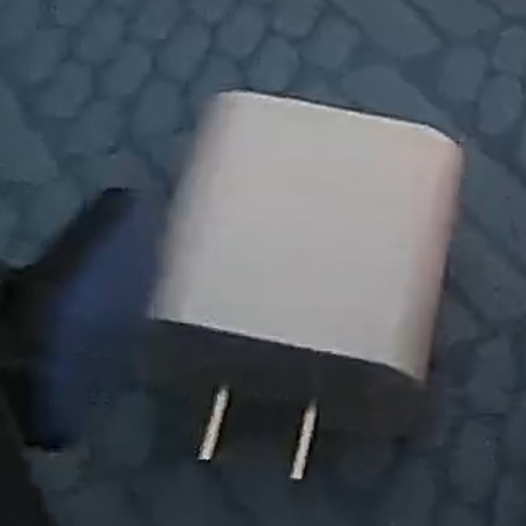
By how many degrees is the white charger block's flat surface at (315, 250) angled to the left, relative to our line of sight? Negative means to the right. -5
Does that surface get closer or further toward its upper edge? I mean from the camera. Further
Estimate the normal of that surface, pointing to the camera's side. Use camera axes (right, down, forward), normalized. (0.04, -0.48, -0.87)
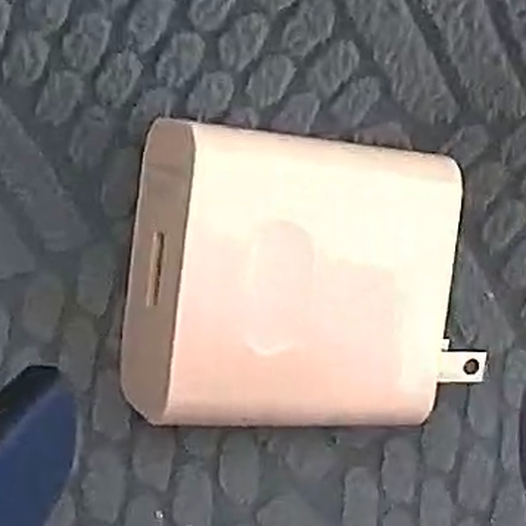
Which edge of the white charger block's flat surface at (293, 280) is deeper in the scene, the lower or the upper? Lower
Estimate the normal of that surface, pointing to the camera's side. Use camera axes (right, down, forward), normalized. (0.36, 0.18, -0.92)
